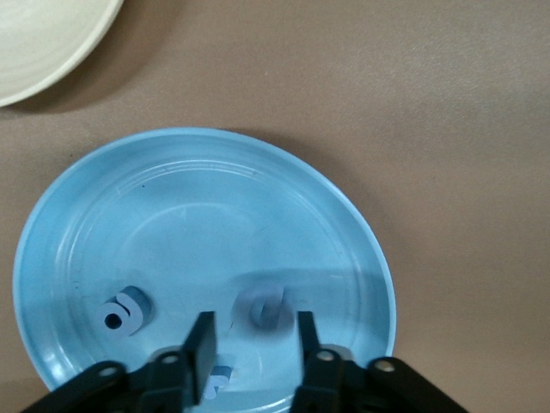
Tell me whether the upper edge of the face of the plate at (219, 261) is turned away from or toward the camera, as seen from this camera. toward
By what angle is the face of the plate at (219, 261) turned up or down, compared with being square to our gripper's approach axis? down by 8°
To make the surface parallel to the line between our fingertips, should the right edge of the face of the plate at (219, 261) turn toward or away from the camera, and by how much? turn it away from the camera by 4°
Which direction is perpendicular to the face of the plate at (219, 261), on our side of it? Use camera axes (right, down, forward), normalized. (-0.07, 0.24, -0.97)
